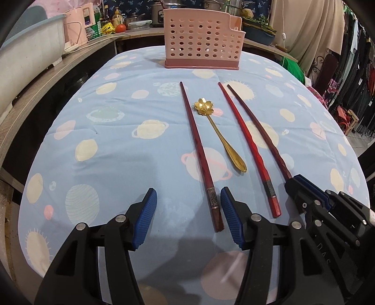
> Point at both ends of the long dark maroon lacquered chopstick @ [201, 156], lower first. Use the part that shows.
[220, 231] and [180, 81]
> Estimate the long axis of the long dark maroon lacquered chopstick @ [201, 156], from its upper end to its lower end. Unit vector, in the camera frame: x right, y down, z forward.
x=0.16, y=0.81, z=-0.57
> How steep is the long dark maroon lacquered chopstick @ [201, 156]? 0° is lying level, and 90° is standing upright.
1°
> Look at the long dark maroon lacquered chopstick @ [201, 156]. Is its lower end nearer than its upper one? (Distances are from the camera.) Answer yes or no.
yes
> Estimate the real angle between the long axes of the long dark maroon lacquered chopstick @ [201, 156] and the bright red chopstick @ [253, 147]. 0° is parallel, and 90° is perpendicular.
3°
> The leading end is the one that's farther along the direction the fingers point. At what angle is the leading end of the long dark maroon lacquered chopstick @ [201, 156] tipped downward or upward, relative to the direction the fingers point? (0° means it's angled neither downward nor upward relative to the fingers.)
39° upward
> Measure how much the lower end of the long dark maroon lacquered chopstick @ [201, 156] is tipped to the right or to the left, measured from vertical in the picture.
15° to the right
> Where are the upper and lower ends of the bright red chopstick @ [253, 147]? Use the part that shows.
[218, 82] and [277, 217]
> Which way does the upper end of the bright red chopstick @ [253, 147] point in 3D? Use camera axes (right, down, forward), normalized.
x=-0.12, y=-0.81, z=0.57
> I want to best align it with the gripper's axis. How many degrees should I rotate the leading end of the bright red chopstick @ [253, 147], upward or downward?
turn it 39° downward
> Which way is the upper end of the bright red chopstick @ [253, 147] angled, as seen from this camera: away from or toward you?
away from me
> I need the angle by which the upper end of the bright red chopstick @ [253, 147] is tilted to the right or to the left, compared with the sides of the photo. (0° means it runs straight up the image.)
24° to the left
